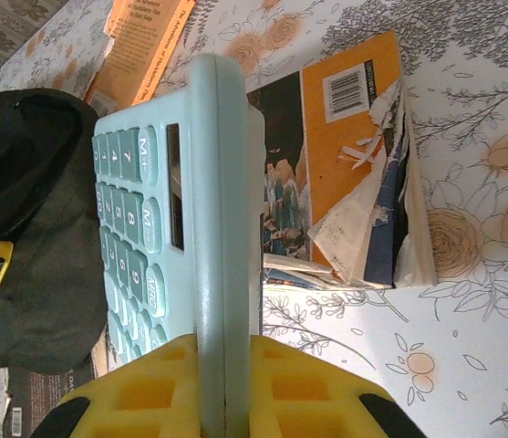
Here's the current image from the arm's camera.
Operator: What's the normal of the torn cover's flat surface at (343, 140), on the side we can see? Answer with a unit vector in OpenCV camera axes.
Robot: (-0.57, -0.22, -0.79)
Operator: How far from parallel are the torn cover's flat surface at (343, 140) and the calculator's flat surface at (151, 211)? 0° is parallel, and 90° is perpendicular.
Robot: 27°
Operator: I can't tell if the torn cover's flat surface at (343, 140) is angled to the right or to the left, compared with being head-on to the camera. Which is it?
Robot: Left
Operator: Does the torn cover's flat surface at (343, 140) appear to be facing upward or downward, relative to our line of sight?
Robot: Up
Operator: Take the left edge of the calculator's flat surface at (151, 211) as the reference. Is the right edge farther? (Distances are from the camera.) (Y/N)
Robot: N
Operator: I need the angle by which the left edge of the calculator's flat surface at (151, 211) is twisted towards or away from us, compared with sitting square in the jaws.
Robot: Away by 61°
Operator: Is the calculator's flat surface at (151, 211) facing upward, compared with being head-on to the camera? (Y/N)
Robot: N
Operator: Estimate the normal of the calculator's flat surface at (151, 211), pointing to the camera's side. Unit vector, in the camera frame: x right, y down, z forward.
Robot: (-0.82, 0.11, -0.57)
